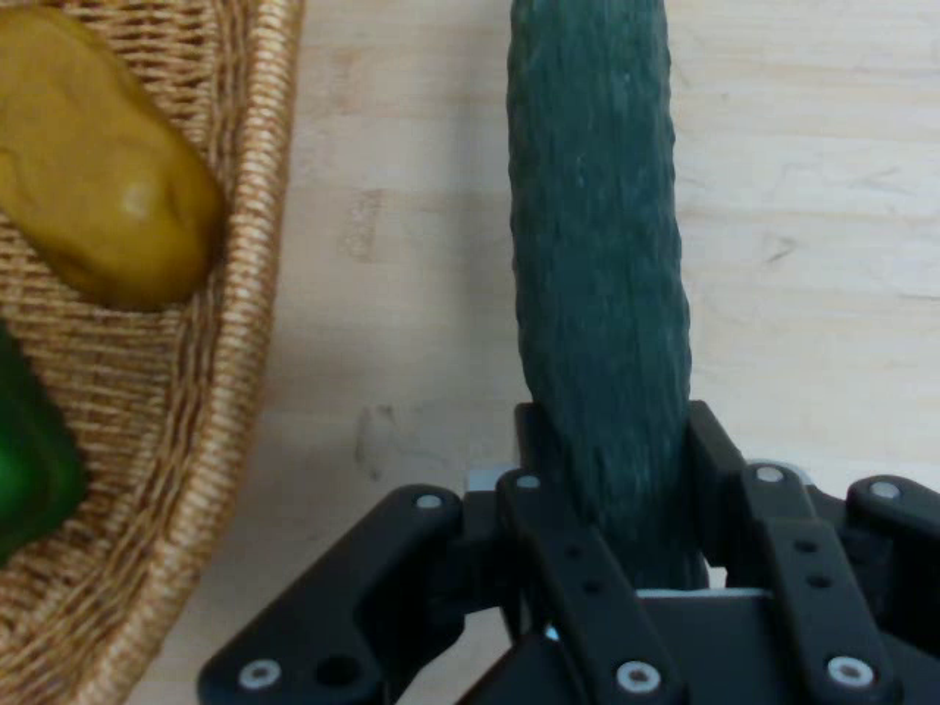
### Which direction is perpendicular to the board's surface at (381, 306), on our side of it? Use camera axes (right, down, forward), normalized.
(-0.07, -0.22, -0.97)

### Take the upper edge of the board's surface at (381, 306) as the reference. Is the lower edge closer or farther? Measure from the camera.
Closer

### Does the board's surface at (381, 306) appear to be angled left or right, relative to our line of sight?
Left

